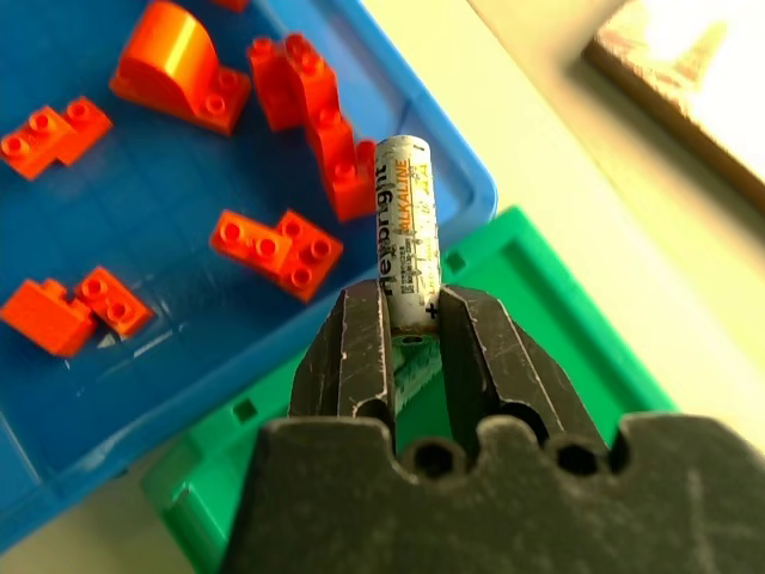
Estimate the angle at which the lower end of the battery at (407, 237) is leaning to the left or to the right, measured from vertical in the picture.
to the right by 5°

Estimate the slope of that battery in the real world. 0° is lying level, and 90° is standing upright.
8°

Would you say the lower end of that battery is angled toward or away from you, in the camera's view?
toward me

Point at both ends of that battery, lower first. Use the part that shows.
(416, 335) and (397, 135)

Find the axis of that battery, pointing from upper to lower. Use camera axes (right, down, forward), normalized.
(0.07, 0.93, -0.36)

